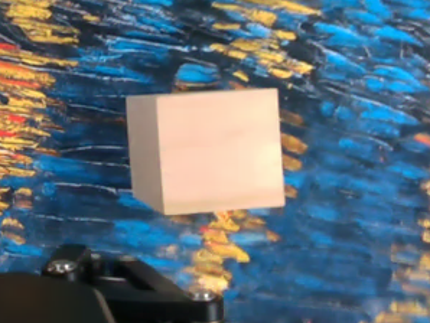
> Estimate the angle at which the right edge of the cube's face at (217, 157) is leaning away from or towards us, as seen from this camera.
22° away from us.
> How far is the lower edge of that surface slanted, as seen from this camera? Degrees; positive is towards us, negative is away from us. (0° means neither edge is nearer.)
-5
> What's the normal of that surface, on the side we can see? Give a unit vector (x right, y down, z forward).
(0.37, 0.09, -0.92)
